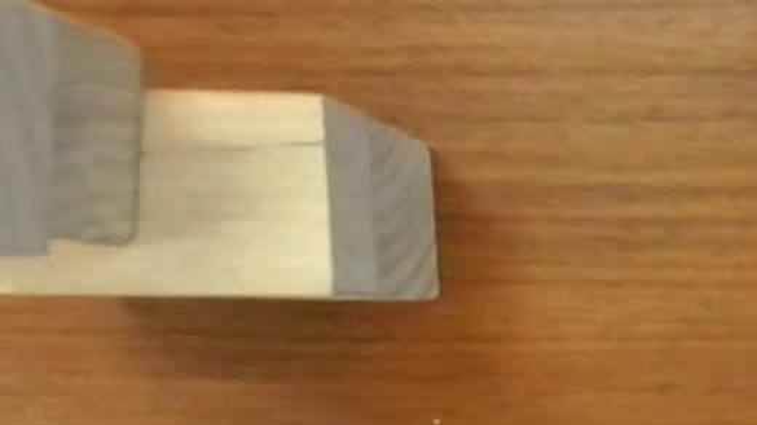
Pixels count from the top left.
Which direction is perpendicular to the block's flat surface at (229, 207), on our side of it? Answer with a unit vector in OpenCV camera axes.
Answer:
[-0.40, -0.06, -0.92]
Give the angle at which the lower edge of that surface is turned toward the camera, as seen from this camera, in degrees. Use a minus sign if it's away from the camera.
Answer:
3
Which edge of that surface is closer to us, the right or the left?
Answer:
right
